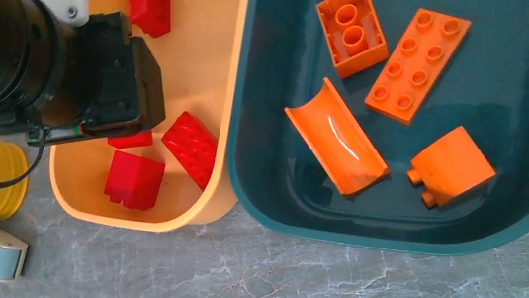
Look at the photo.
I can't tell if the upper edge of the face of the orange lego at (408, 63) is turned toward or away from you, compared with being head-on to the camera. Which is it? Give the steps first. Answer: Normal (right, down, forward): x=-0.38, y=-0.24, z=-0.89
Result: Away from me.
